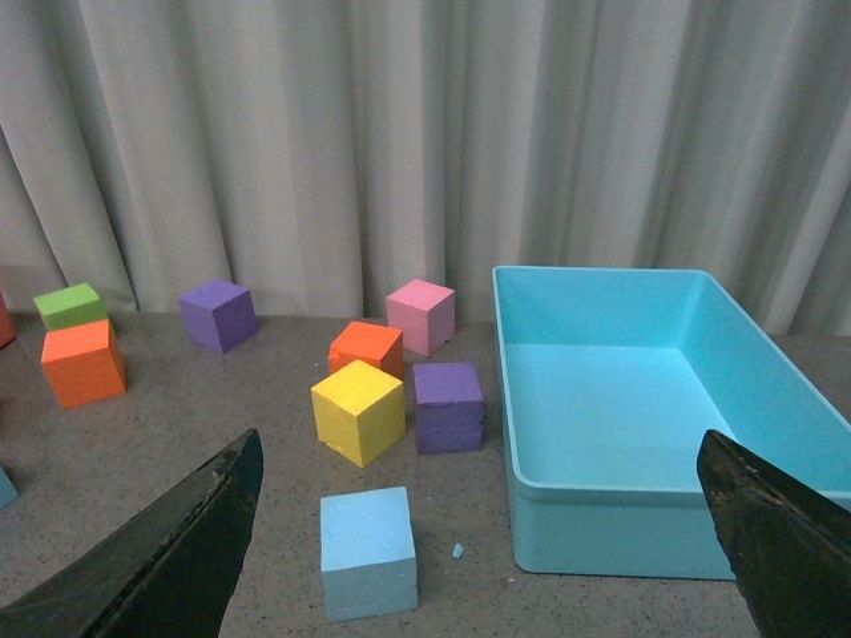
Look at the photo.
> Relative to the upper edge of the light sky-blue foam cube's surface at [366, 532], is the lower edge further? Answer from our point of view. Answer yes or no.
No
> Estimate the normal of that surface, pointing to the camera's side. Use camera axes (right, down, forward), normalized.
[-0.02, -0.85, -0.53]
